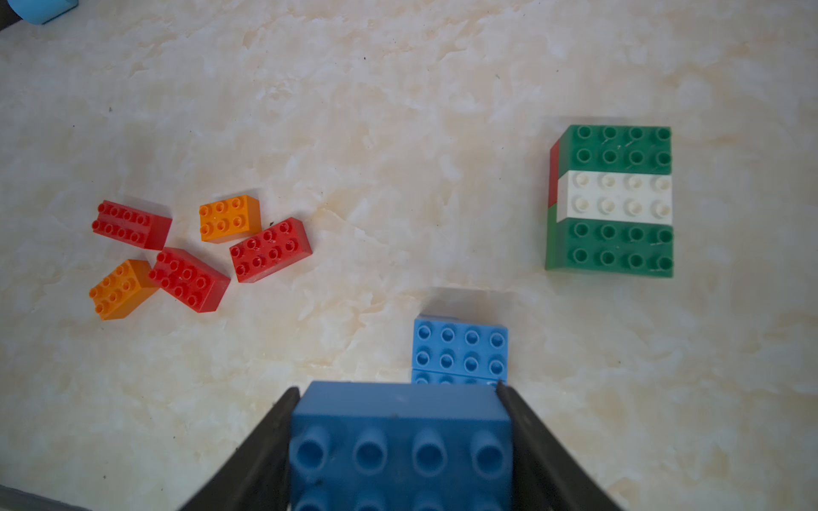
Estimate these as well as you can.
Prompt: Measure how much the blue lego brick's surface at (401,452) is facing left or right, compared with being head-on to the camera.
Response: 0°

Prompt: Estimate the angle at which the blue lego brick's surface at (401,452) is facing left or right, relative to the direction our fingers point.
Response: 1° right

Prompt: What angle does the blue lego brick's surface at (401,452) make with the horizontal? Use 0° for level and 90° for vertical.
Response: 10°

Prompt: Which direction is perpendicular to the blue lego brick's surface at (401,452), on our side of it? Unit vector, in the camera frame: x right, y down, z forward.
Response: x=0.03, y=-0.06, z=-1.00

